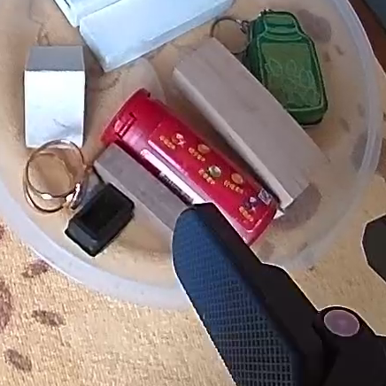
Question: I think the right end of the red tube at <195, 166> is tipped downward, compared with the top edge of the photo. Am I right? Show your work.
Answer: Ends: right <270, 223>; left <119, 109>
Result: yep

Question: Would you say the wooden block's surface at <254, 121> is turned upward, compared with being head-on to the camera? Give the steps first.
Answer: Normal (right, down, forward): [0.15, -0.30, -0.94]
Result: yep

